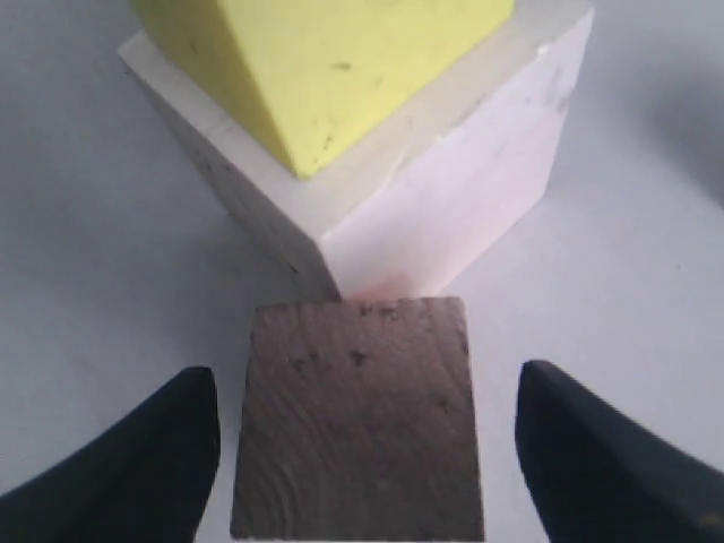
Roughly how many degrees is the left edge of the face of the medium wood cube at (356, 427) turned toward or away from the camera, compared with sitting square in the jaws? 11° away from the camera
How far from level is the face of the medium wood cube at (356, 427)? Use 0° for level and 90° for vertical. 1°
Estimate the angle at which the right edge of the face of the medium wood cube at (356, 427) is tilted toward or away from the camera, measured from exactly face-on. 10° toward the camera
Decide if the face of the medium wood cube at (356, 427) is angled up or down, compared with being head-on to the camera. up
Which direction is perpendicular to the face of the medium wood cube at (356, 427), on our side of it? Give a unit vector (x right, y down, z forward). (-0.16, -0.44, -0.89)
